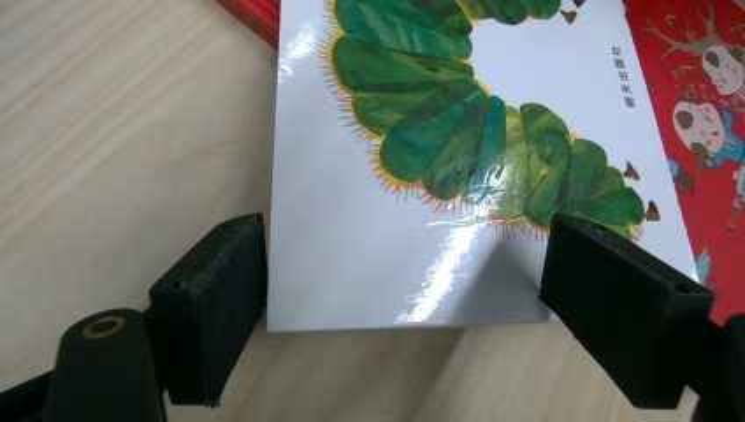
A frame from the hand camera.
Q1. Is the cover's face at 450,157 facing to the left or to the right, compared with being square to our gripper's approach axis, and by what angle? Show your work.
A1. Normal (right, down, forward): [0.18, -0.27, -0.95]
Fingers: [0.00, -0.30, 0.95]
Result: 12° to the right.

